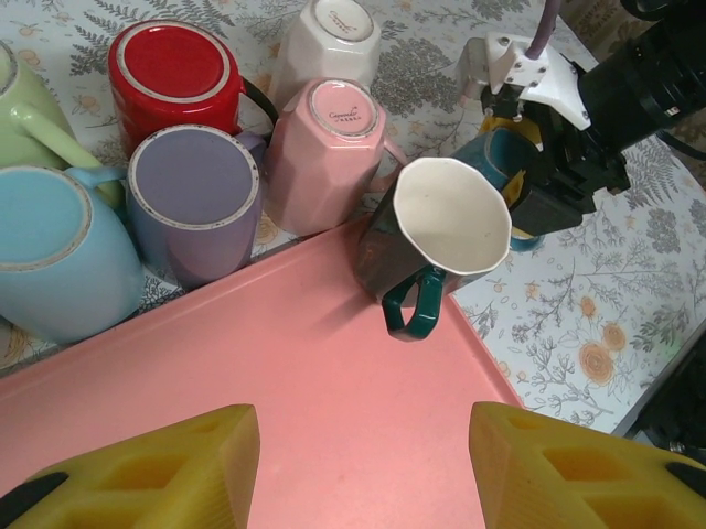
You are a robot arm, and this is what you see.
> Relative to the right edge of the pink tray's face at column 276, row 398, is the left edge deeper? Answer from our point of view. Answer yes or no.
no
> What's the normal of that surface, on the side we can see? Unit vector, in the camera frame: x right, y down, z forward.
[0.31, -0.36, -0.88]
